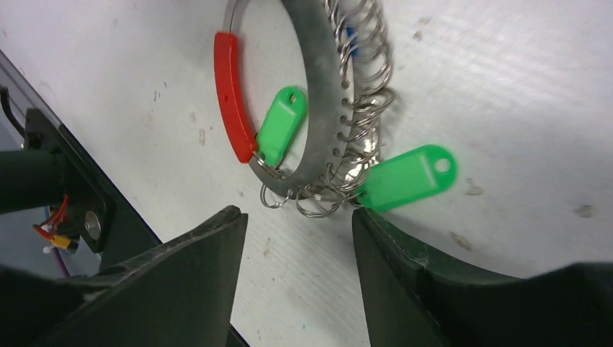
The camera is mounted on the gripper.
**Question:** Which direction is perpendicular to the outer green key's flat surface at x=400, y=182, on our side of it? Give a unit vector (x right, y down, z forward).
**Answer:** [-0.51, 0.12, -0.85]

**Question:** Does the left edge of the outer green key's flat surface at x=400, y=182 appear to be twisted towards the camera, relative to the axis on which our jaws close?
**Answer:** no

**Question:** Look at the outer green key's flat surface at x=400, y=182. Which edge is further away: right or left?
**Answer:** the left edge

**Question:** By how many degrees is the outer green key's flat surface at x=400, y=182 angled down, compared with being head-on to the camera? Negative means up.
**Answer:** 9

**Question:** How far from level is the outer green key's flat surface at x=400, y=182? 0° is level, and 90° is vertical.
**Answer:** 2 degrees

